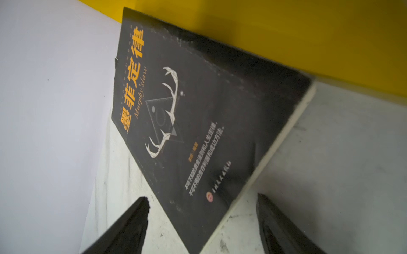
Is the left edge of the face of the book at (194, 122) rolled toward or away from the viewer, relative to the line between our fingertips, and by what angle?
away from the viewer by 41 degrees
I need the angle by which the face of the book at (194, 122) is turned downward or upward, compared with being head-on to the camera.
downward by 5 degrees
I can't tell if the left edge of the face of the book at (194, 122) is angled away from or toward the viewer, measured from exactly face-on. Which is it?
away from the viewer
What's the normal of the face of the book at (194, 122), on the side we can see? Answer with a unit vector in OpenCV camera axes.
[-0.64, 0.09, -0.76]
